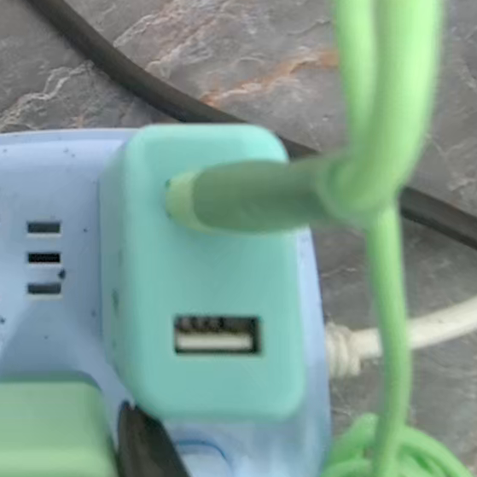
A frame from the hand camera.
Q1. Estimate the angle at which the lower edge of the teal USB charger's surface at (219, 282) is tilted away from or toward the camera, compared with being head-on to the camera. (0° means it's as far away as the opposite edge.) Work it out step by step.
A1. Normal (right, down, forward): x=0.25, y=0.08, z=-0.96
Result: away from the camera by 8 degrees

